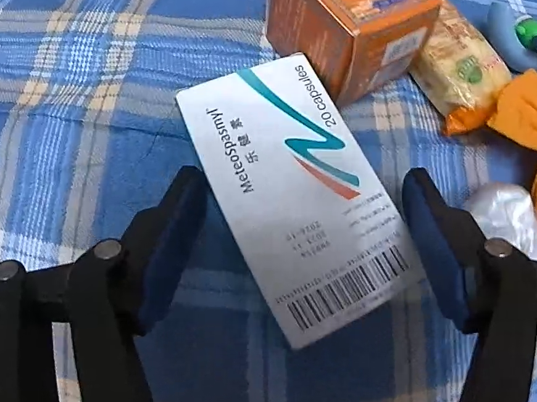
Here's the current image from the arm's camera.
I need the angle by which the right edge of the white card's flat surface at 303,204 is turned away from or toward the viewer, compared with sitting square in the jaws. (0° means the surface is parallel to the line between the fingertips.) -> away by 10°
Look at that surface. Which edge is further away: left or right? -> right
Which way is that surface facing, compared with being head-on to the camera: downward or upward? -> up
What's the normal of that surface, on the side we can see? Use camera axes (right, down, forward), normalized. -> (0.09, -0.29, -0.95)
